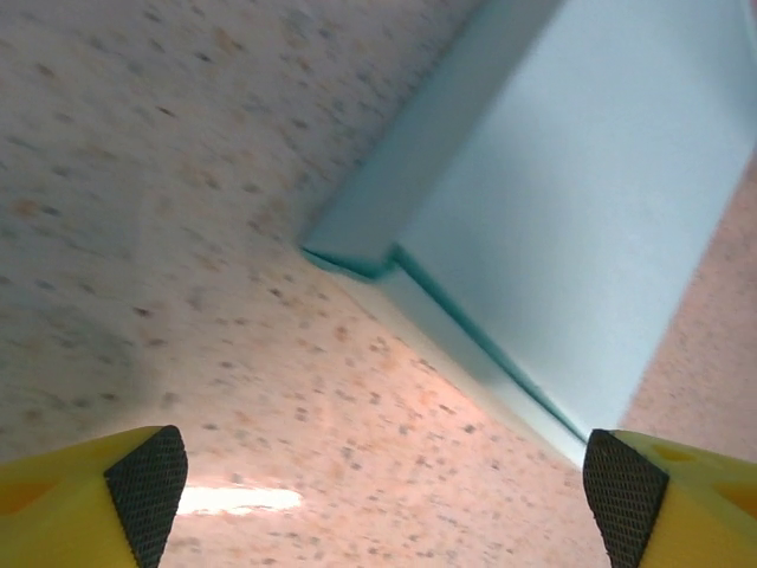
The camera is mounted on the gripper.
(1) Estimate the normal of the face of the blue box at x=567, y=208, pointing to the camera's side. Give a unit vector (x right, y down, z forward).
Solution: [0.53, 0.14, -0.84]
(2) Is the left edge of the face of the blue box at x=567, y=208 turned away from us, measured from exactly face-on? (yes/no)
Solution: No.
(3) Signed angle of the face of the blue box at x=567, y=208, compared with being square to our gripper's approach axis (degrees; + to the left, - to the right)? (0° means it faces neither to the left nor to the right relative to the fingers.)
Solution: -34
